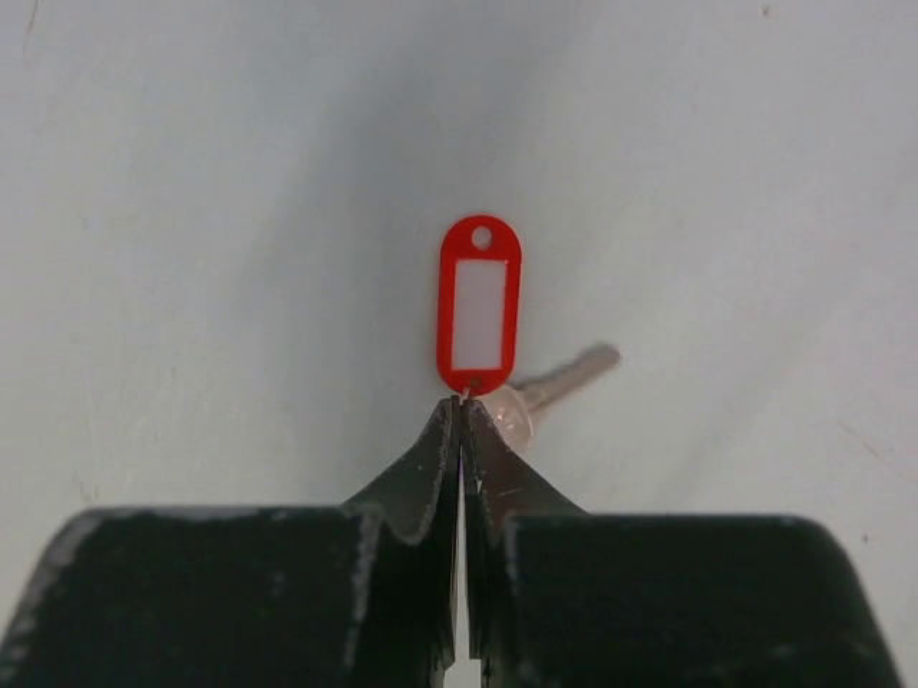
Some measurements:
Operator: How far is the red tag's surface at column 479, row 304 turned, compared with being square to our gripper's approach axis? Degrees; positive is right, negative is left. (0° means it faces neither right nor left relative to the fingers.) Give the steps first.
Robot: Normal (right, down, forward): (0.24, 0.23, -0.94)
Fingers: (0.01, -0.77, 0.64)
Result: 19
